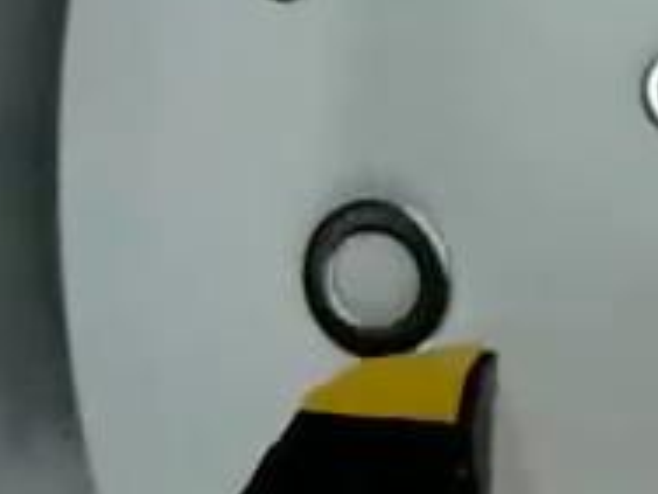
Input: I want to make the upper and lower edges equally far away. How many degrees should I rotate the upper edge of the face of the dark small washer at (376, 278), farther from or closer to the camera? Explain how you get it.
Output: Normal (right, down, forward): [-0.41, 0.00, -0.91]
Result: Turn it 2 deg farther from the camera.
